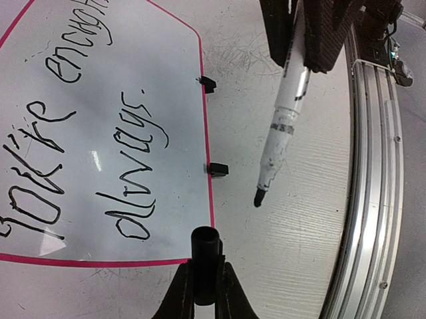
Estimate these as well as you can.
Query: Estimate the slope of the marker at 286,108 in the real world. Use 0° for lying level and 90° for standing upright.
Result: 25°
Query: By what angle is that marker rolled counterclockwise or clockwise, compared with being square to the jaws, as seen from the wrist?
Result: clockwise by 15°
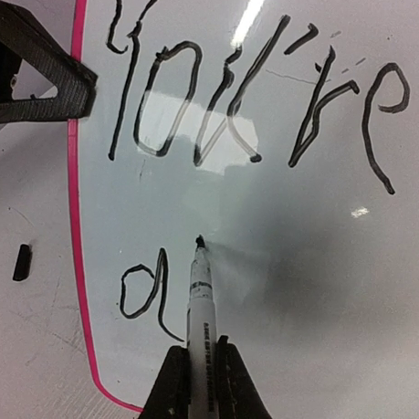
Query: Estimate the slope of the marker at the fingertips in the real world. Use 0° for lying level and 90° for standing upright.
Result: 27°
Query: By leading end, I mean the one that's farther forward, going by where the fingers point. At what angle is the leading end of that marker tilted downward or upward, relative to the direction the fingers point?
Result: upward by 1°
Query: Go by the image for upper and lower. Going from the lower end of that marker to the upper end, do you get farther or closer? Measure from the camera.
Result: farther
